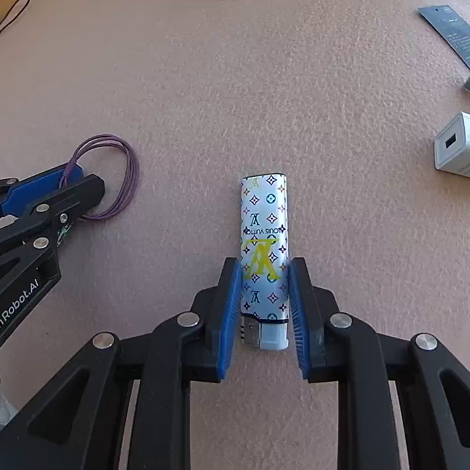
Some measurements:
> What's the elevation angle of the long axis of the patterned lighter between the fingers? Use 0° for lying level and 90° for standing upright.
4°.
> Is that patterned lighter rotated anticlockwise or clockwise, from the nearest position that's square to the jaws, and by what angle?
Anticlockwise by 2°.
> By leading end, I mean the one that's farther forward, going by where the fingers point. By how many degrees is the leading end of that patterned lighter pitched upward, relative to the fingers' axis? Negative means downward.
56
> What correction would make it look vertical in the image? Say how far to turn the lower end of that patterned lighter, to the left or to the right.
Turn it to the left by 1°.
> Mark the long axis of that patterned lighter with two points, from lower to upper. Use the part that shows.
x=266, y=349 and x=262, y=173
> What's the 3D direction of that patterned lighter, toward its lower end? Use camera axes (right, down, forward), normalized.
[-0.01, 0.98, -0.18]
